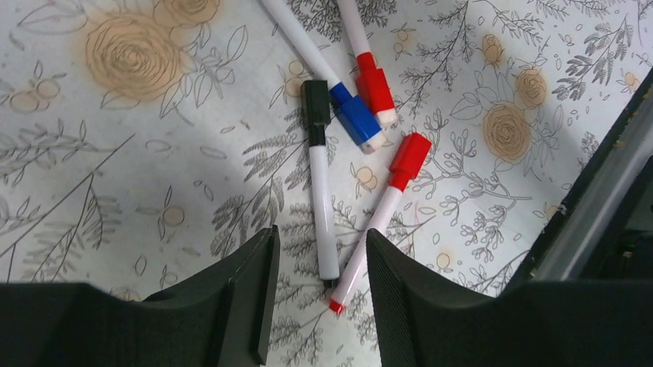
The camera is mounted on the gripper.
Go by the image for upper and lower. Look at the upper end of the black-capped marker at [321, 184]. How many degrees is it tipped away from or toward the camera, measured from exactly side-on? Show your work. Ends: upper [311, 80]; lower [330, 287]
Axis, lower to upper (right, down, forward): (-0.09, -1.00, 0.03)
Result: 2 deg away
